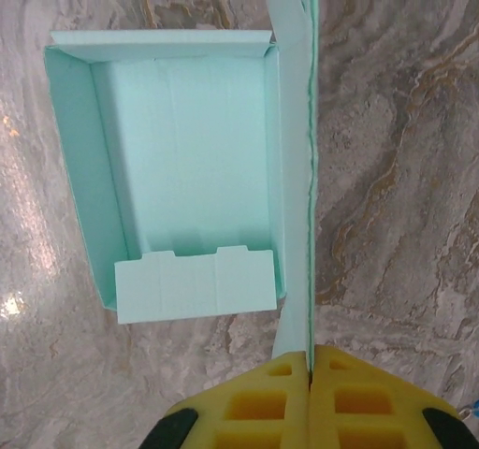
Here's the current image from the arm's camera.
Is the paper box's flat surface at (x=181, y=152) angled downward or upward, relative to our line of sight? Down
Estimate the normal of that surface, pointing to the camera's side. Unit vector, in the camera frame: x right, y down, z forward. x=0.04, y=0.32, z=-0.95
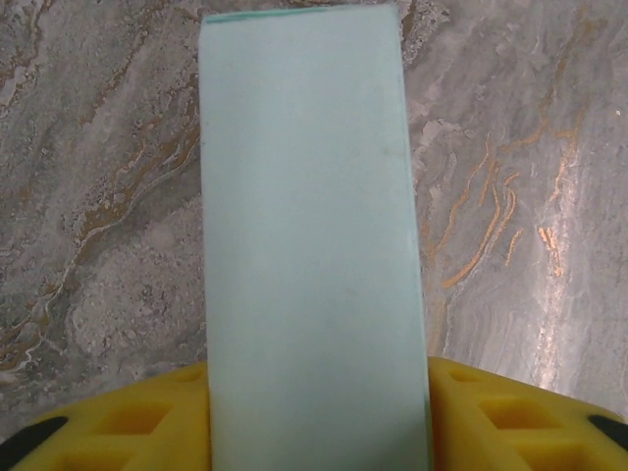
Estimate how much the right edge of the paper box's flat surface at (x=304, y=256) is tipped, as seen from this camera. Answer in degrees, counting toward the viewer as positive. 5
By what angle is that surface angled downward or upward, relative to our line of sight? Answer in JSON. {"direction": "up", "degrees": 1}
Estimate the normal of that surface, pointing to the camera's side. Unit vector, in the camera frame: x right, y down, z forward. x=-0.07, y=-0.07, z=-1.00
